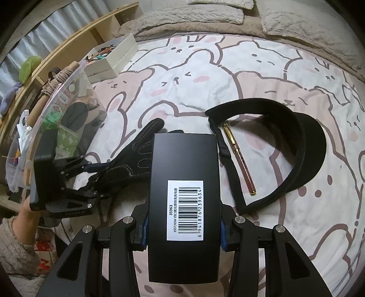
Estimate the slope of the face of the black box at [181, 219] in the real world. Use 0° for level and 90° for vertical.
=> 18 deg
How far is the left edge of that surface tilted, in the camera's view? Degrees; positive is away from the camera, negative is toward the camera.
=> -2
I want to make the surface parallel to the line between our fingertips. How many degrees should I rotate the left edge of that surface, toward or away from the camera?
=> turn it 2 deg away from the camera
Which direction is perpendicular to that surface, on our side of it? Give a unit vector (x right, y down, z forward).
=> x=0.04, y=-0.38, z=-0.92
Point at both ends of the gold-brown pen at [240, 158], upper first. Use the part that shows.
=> [223, 123] and [253, 195]
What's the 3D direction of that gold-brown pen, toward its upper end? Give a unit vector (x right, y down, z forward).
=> x=-0.24, y=-0.85, z=0.47
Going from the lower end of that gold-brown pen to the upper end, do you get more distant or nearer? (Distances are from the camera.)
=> more distant
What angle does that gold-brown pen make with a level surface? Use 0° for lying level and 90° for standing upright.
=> 3 deg
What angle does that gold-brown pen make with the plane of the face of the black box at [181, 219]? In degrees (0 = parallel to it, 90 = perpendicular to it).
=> 7 deg
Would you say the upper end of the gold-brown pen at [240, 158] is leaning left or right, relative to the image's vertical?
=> left
